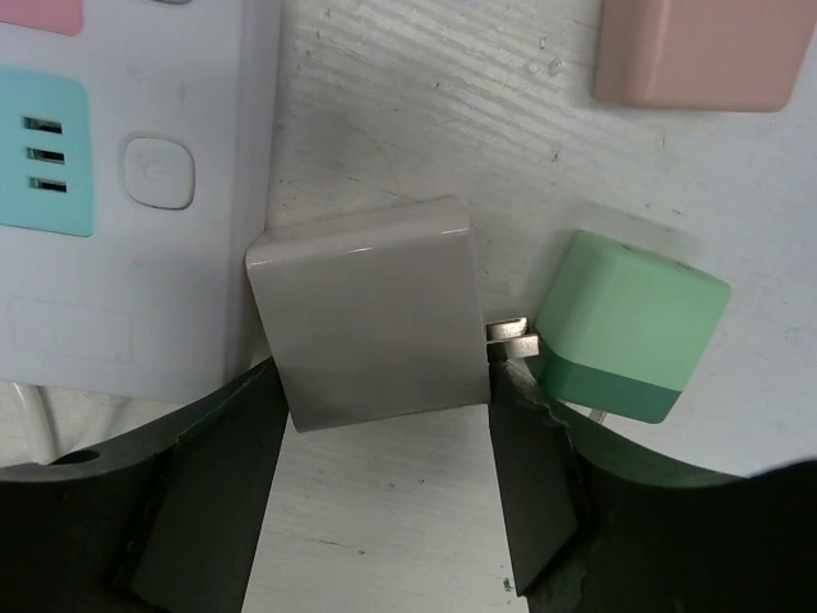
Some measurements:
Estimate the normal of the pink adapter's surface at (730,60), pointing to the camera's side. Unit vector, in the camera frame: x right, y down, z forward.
x=-0.01, y=0.44, z=-0.90

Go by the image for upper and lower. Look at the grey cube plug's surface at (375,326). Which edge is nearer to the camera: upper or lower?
upper

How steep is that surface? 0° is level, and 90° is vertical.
1 degree

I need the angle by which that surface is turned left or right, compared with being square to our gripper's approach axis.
3 degrees right

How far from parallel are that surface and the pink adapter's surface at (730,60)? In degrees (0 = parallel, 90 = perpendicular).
7 degrees

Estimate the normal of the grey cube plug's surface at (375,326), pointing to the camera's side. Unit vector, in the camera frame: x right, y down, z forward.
x=0.04, y=0.34, z=-0.94

